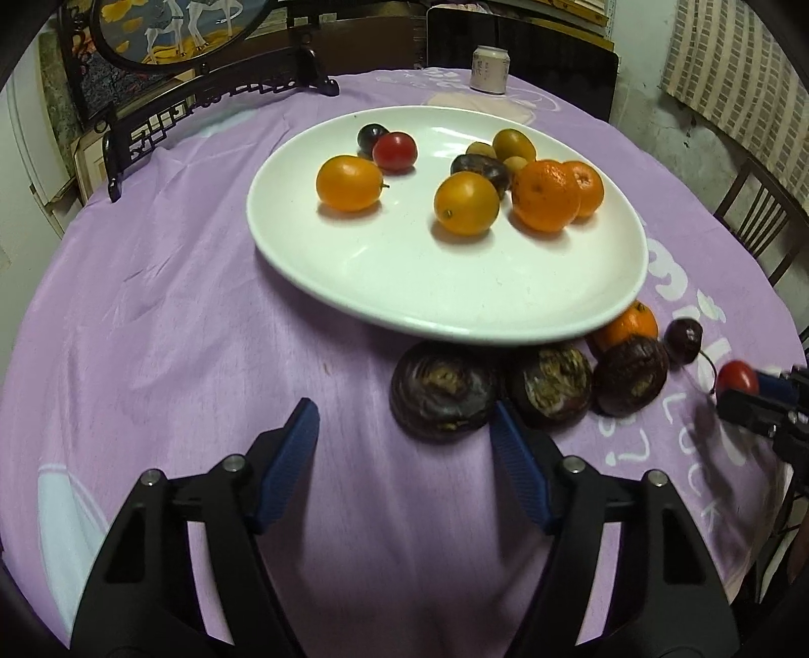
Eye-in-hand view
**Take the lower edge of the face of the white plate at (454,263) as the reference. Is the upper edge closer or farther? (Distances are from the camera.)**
Farther

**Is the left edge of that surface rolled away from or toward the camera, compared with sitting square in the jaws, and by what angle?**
0 degrees

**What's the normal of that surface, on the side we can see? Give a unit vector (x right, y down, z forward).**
x=0.02, y=-0.53, z=-0.85

